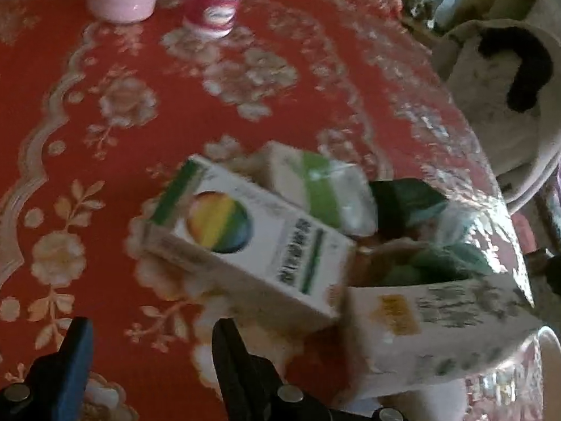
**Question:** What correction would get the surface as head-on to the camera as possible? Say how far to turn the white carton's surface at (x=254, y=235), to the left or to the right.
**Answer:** Turn it left by 24 degrees

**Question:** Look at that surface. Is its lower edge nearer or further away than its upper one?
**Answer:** Nearer

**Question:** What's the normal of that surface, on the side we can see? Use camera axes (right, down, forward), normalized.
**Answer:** (0.41, -0.51, -0.75)

